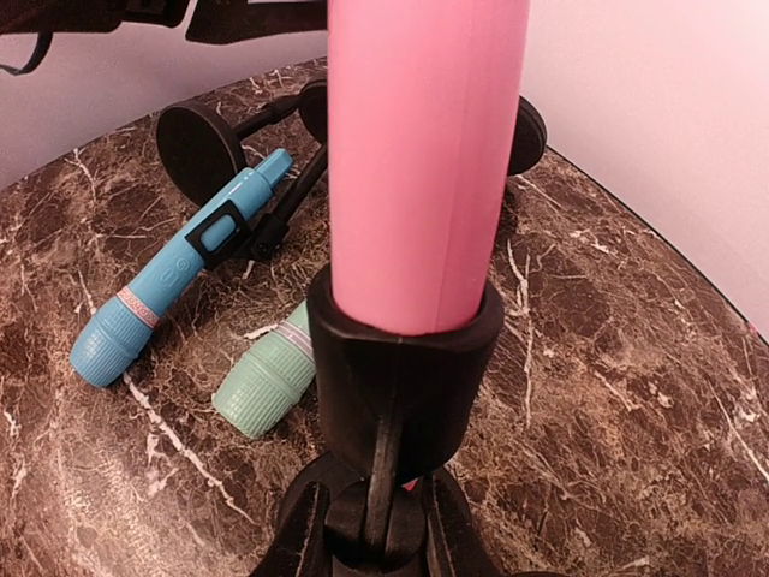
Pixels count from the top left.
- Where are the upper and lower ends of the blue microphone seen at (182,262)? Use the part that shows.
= (291,157) and (82,377)
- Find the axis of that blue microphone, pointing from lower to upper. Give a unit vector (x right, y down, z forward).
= (0.57, -0.72, 0.39)
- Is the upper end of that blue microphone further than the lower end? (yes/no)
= yes
